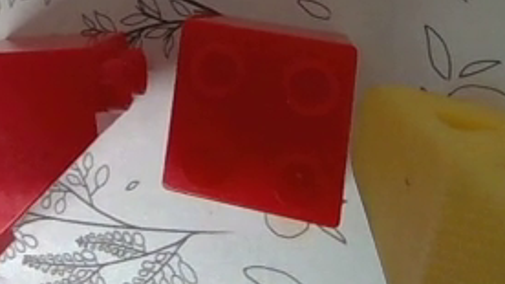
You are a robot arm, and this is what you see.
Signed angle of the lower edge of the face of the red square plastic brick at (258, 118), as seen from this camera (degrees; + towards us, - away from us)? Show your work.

Normal (right, down, forward): (-0.01, 0.22, -0.97)
Result: -11

